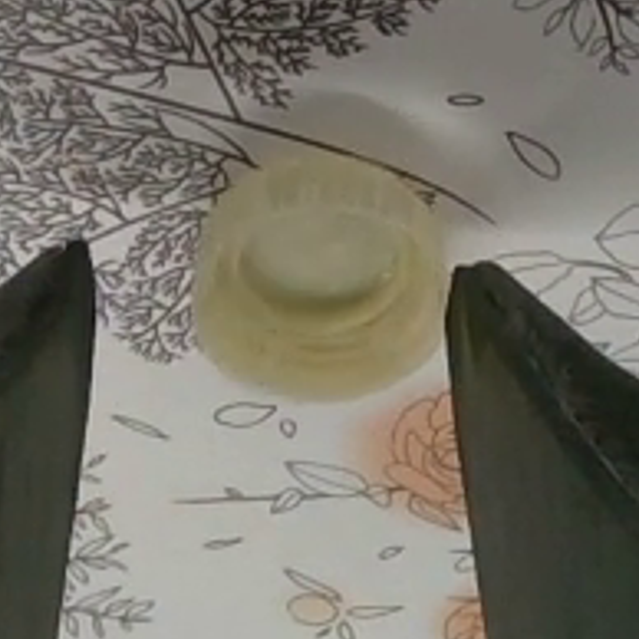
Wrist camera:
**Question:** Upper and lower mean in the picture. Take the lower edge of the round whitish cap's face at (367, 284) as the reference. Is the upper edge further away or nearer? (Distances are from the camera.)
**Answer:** Nearer.

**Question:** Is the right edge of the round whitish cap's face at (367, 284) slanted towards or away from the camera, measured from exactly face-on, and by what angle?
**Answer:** 8° away.

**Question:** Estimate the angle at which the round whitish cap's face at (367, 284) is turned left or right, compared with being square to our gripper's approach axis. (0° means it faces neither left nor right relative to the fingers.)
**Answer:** 5° right.

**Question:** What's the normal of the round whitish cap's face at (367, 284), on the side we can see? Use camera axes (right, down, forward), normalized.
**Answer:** (0.09, 0.42, -0.90)

